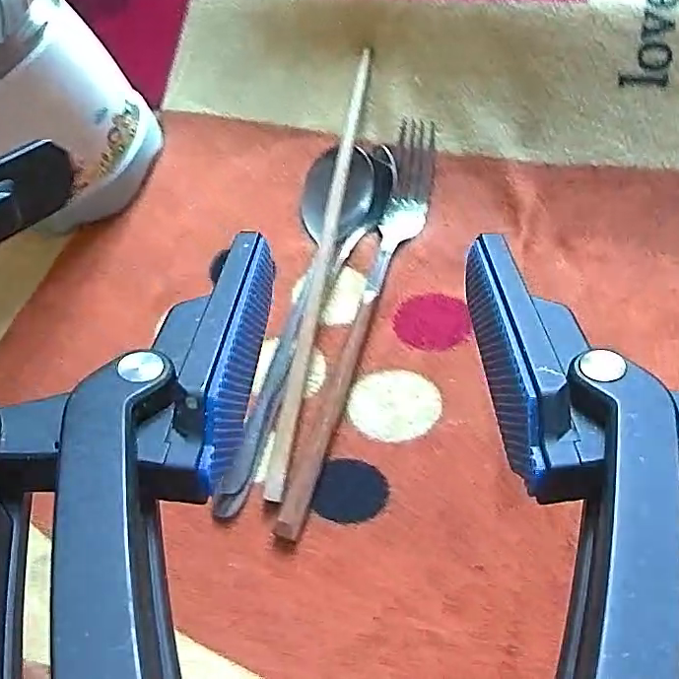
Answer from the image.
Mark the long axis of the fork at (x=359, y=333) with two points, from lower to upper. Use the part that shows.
(x=278, y=538) and (x=433, y=122)
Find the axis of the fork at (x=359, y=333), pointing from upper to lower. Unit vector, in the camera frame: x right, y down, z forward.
[-0.34, 0.89, -0.31]
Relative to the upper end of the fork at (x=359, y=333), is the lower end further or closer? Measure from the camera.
closer
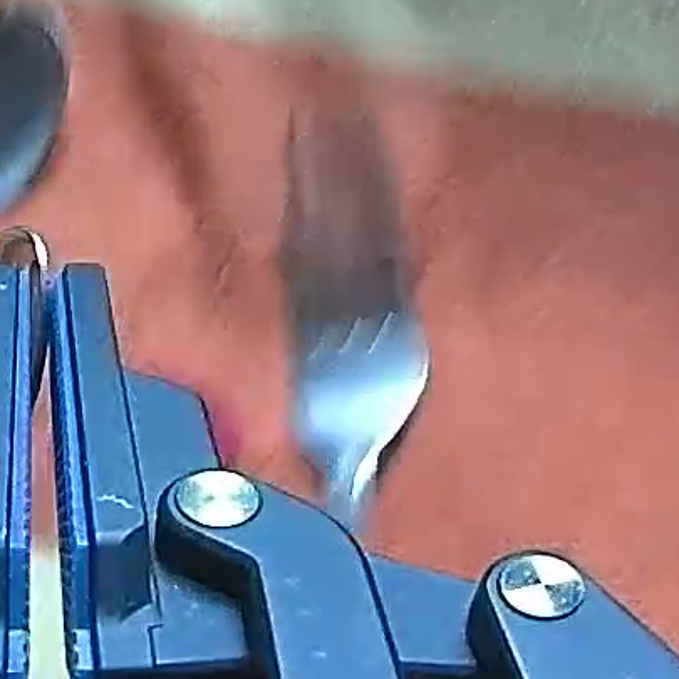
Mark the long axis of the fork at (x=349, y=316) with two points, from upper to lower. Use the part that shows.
(x=330, y=103) and (x=358, y=528)
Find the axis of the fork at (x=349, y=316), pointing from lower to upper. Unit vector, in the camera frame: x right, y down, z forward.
[-0.07, -0.94, 0.34]
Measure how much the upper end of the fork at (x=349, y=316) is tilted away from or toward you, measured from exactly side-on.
away by 22 degrees
